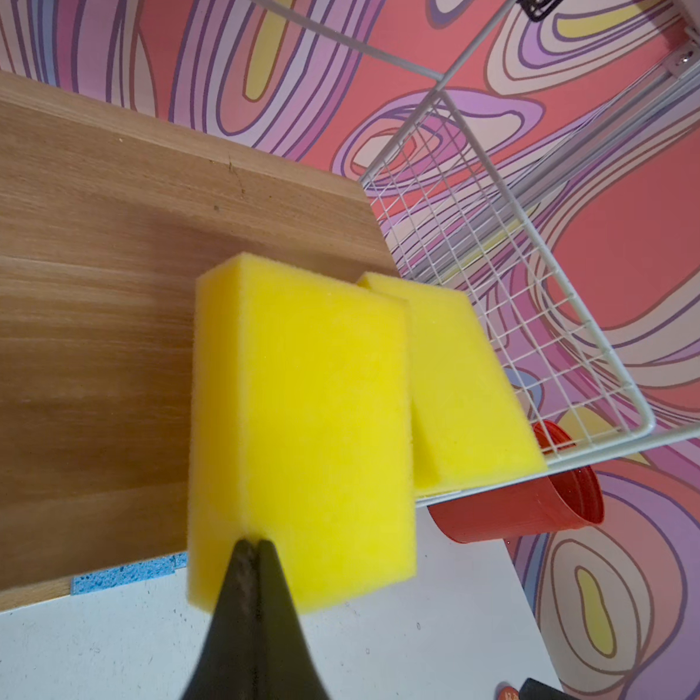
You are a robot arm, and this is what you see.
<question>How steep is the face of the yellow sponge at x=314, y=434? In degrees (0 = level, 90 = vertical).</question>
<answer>21 degrees</answer>
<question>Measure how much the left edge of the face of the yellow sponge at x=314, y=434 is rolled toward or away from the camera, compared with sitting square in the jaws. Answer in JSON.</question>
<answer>{"direction": "toward", "degrees": 32}</answer>
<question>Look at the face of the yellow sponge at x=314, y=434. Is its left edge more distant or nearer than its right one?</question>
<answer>Nearer</answer>
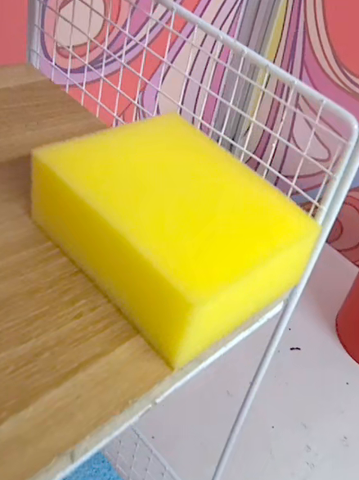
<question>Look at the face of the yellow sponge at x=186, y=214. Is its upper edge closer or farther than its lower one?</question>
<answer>Farther</answer>
